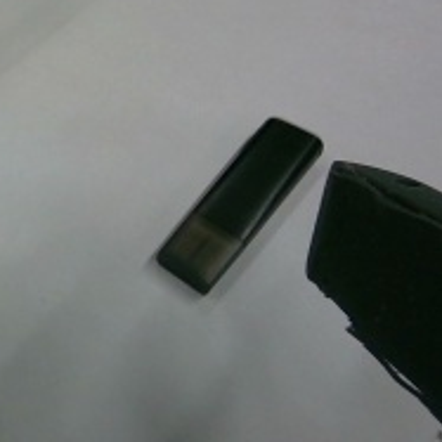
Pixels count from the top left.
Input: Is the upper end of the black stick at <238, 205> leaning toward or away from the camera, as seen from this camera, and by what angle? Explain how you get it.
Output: Ends: upper <303, 128>; lower <176, 277>
Axis, lower to upper (right, down, forward): [0.52, -0.65, 0.55]
Result: away from the camera by 37 degrees
